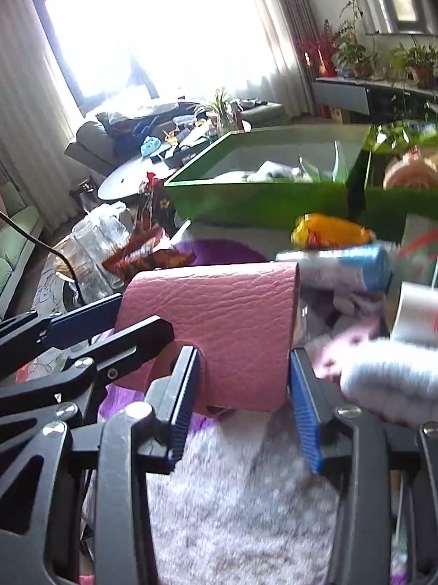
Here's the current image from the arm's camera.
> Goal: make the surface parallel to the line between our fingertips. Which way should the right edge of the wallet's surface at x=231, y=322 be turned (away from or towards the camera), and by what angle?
turn it away from the camera by 20 degrees
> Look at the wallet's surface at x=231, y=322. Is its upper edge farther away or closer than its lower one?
farther away
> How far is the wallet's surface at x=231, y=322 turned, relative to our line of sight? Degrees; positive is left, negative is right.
23
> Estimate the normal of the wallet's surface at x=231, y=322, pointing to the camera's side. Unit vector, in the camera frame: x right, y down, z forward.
(-0.40, -0.43, -0.81)
